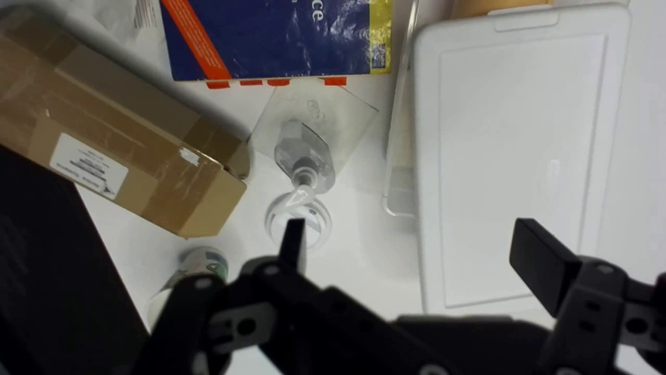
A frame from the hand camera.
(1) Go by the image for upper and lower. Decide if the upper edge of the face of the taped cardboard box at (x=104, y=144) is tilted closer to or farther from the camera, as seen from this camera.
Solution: Closer to the camera.
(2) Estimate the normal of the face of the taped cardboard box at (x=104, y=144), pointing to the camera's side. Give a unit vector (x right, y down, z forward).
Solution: [-0.01, 0.45, -0.89]
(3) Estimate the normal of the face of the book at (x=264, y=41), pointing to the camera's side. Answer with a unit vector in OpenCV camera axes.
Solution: [0.08, 0.34, -0.94]
